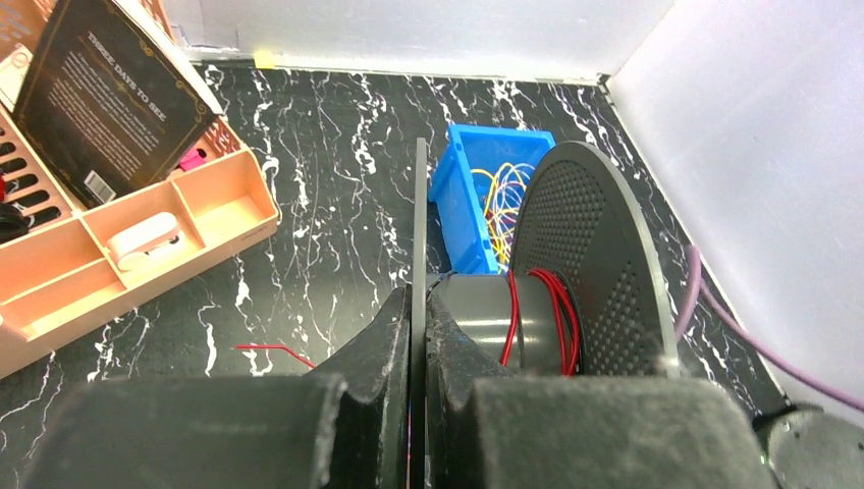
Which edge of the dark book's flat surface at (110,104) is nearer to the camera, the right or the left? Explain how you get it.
Normal (right, down, forward): x=-0.25, y=0.43, z=-0.87
Result: Right.

